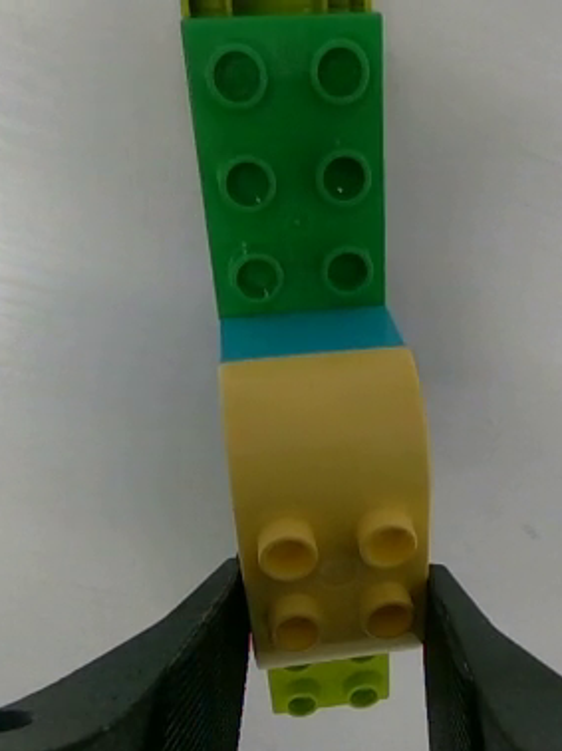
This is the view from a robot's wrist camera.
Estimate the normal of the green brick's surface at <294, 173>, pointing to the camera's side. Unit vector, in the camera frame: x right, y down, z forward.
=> [0.08, 0.43, -0.90]
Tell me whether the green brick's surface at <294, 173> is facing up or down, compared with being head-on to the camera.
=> Down.
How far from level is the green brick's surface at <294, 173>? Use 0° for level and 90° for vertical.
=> 7 degrees.
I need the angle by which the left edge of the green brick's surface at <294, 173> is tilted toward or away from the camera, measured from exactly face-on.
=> Toward by 6 degrees.
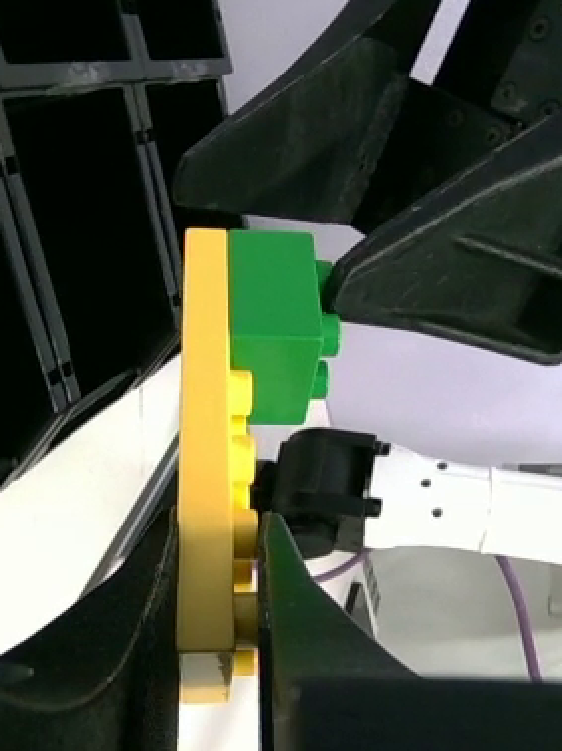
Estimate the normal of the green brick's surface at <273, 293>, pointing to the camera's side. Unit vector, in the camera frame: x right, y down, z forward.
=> [0.07, -0.62, -0.78]
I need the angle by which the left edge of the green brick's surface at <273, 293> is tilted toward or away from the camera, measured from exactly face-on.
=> Toward by 5 degrees.
